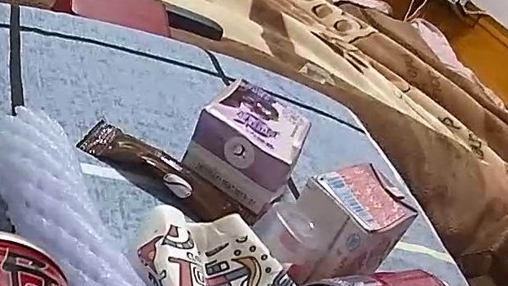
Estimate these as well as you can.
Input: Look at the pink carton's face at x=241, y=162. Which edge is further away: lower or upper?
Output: Lower
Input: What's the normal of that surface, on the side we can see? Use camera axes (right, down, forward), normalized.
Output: x=-0.16, y=0.26, z=-0.95
